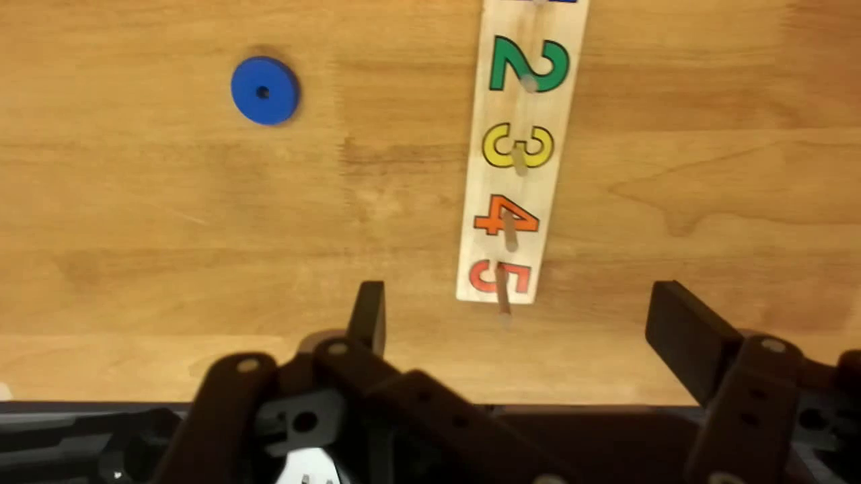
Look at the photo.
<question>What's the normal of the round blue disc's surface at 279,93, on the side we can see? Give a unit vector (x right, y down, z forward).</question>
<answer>x=-0.04, y=0.43, z=-0.90</answer>
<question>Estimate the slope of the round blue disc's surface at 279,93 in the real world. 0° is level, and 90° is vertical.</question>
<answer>3°.</answer>
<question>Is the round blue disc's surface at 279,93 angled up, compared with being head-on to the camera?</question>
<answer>Nope.</answer>
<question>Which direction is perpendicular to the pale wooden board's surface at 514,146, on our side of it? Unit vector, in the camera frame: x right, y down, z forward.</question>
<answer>x=-0.05, y=0.47, z=-0.88</answer>
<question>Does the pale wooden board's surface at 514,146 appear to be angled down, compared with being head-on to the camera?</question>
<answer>Yep.</answer>
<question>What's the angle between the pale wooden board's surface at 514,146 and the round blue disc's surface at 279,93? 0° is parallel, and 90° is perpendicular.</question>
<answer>3°.</answer>
